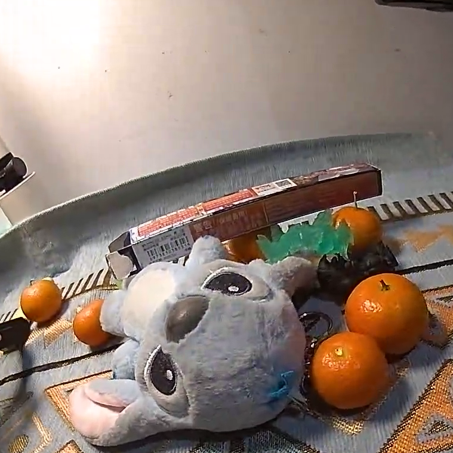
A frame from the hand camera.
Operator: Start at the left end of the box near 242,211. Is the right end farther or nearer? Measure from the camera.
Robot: Farther
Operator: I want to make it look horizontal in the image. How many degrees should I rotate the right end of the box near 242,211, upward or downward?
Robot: Turn it 17° down
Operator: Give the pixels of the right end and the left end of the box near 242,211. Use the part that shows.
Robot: 381,176 and 107,262
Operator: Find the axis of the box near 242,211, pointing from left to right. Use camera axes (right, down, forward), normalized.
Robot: (0.94, -0.32, 0.12)
